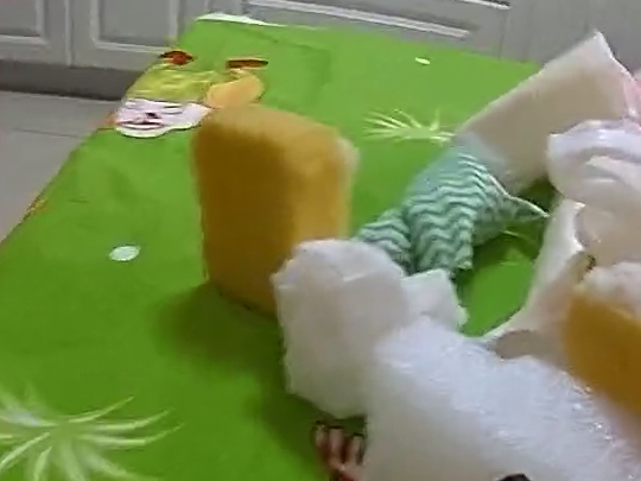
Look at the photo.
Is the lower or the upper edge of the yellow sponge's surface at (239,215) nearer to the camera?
upper

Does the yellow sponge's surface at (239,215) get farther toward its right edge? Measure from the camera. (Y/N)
N

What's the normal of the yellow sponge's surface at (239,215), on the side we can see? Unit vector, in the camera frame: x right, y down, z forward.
[-0.60, 0.41, -0.69]

